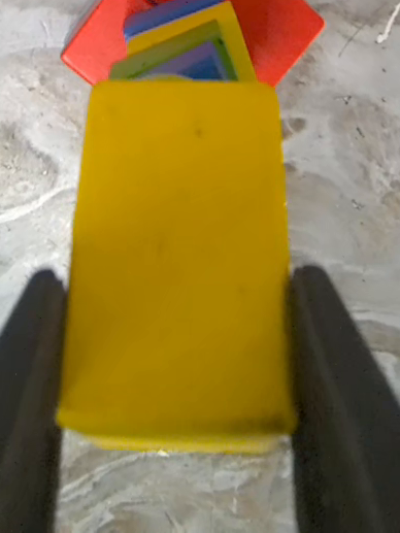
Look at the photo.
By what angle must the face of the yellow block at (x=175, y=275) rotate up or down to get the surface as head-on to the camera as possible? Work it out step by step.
Normal (right, down, forward): (0.02, -0.22, -0.97)
Result: Turn it 12 degrees down.
